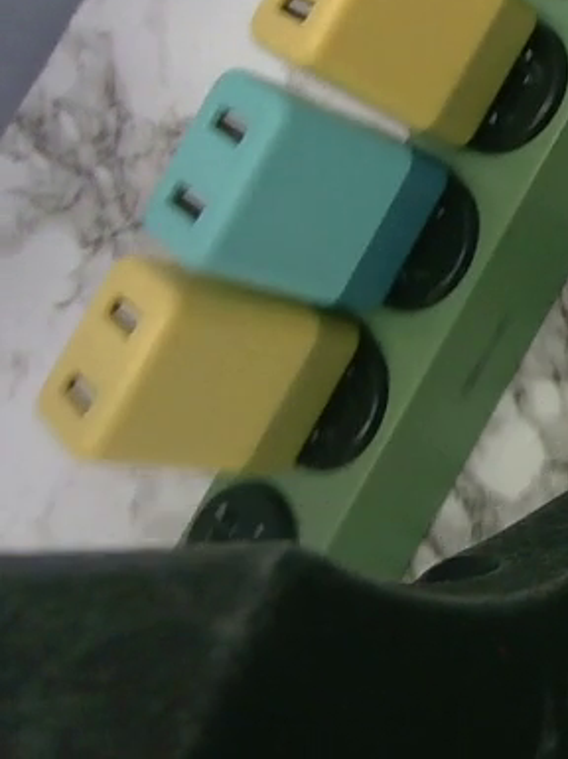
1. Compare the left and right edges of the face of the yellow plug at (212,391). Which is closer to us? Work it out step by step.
Normal (right, down, forward): (0.43, 0.47, -0.77)
Result: Left
